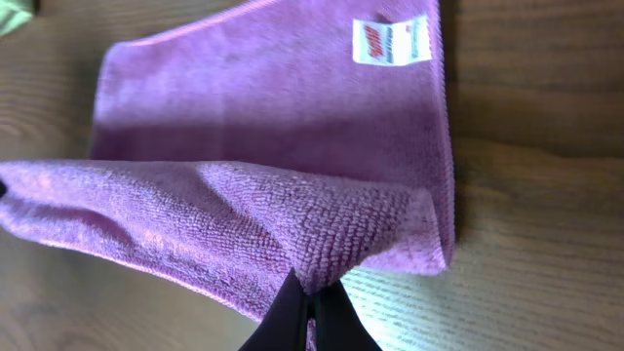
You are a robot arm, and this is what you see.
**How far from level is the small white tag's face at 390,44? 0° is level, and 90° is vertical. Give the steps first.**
Normal (right, down, forward): x=-0.48, y=0.01, z=-0.88
Up: x=-0.48, y=-0.02, z=-0.87
Result: 1 degree

